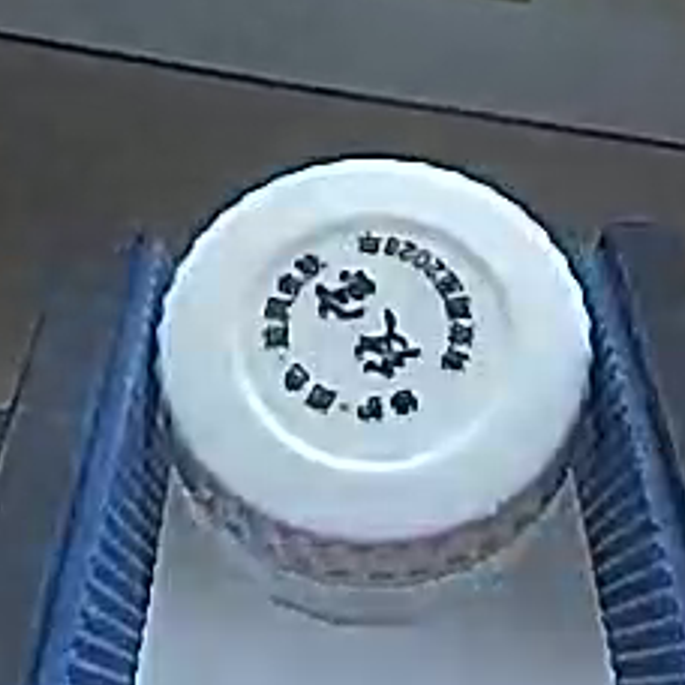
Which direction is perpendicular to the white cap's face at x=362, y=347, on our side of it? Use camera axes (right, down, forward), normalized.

[-0.05, -0.33, -0.94]

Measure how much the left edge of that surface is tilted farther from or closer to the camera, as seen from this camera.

2 degrees farther from the camera

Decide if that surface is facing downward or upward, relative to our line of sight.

Upward

